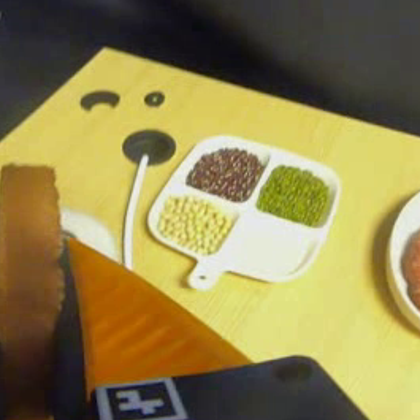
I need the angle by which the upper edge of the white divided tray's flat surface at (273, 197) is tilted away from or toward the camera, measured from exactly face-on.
away by 38 degrees
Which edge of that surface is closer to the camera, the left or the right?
left
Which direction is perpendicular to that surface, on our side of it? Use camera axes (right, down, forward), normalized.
[0.15, -0.58, -0.80]
